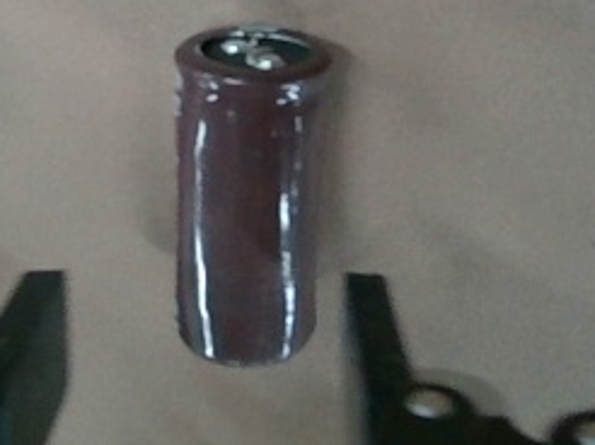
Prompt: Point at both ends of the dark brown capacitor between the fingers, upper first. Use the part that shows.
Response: (x=243, y=27) and (x=245, y=366)

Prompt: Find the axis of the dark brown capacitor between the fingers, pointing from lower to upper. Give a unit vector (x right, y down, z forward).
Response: [0.01, -0.89, -0.46]

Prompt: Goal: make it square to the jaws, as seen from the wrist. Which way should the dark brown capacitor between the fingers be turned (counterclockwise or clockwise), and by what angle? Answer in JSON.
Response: {"turn": "CCW", "degrees": 1}

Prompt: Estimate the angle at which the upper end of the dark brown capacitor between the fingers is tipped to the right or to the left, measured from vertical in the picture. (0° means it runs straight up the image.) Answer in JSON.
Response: {"direction": "none", "degrees": 0}

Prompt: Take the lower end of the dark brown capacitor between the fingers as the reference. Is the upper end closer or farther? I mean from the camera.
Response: Closer

